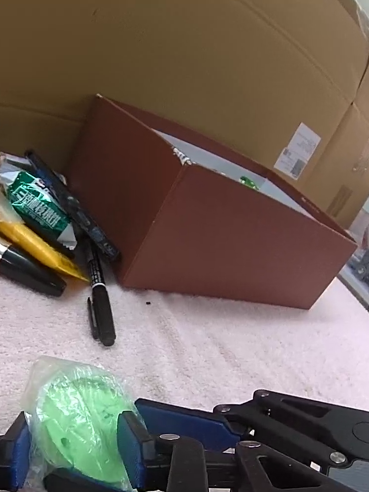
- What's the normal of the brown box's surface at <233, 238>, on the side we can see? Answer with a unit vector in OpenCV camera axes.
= x=0.44, y=0.62, z=-0.65
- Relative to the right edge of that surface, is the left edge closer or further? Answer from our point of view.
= Closer
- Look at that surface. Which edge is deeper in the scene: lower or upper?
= Lower
